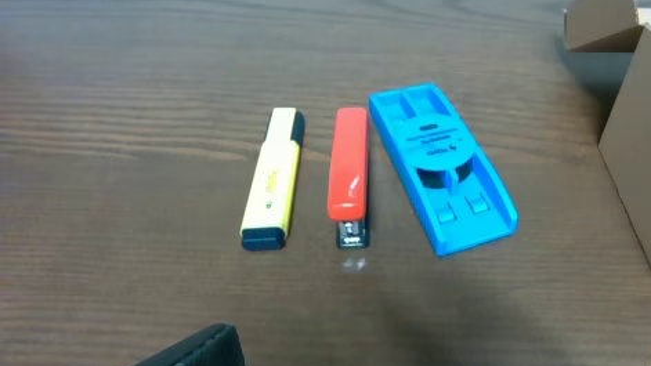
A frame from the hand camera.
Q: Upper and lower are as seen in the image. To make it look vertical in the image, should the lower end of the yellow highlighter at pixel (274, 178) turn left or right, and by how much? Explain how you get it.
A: Ends: lower (260, 251); upper (288, 106)
Result: Turn it right by 11°
